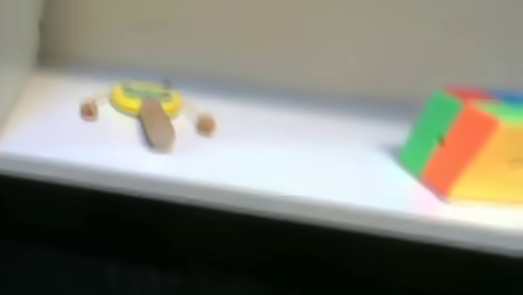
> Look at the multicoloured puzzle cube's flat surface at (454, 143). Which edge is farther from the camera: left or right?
The left edge
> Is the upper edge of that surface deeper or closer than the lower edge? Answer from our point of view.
Deeper
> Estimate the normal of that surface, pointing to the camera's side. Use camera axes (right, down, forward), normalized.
(-0.88, -0.11, -0.46)
